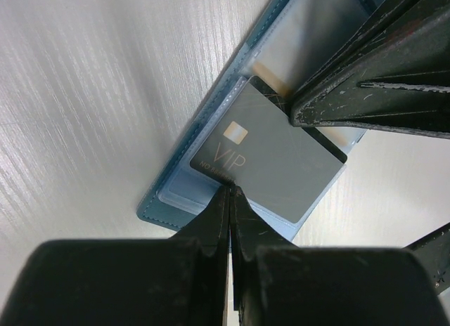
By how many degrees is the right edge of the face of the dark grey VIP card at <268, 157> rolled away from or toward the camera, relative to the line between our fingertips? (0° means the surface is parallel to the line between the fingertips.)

20 degrees away

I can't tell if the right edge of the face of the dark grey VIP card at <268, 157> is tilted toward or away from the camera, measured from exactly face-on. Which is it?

away

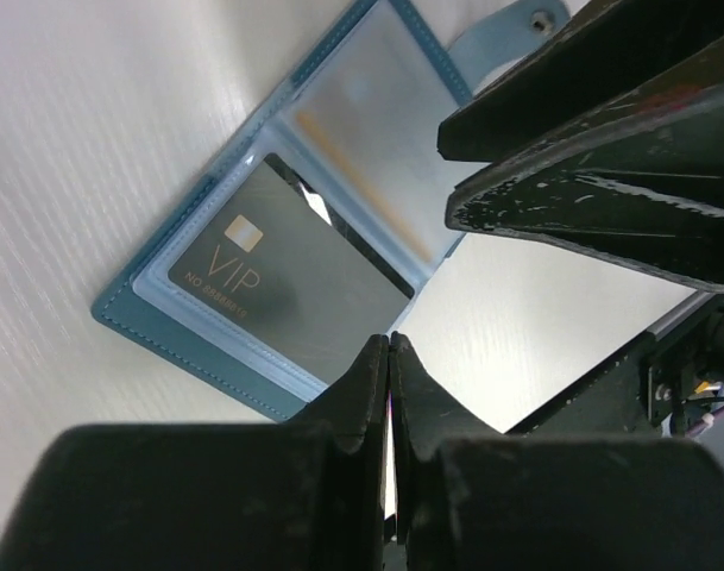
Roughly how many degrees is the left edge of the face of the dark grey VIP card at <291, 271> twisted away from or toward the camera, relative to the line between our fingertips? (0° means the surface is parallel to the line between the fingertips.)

32 degrees toward

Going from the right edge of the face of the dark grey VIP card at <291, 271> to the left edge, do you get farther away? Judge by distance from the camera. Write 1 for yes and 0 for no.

0

